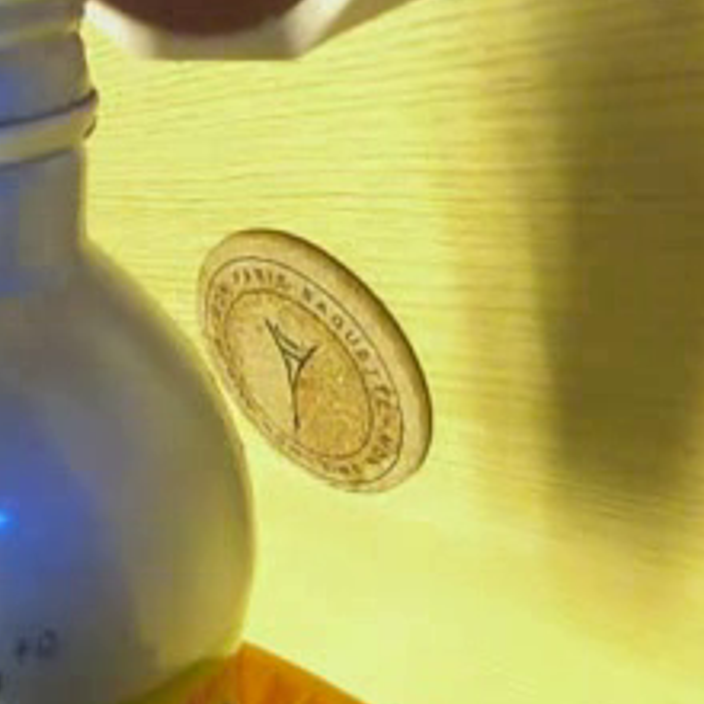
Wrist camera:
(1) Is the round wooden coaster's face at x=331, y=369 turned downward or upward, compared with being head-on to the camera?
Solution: Down.
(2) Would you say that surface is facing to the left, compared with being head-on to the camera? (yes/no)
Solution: Yes.
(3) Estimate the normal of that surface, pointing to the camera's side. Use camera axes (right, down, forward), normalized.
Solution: x=-0.60, y=0.46, z=-0.65
